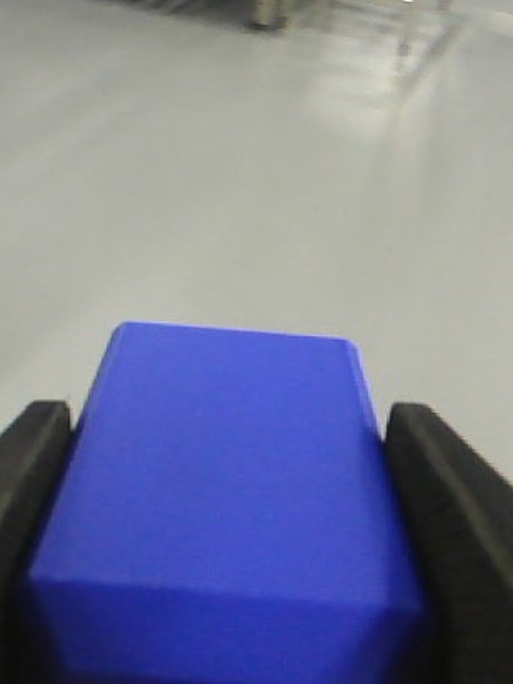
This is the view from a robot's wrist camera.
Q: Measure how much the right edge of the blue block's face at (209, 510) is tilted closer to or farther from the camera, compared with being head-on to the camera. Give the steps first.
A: Normal (right, down, forward): (0.03, -0.92, -0.39)
Result: 1° farther
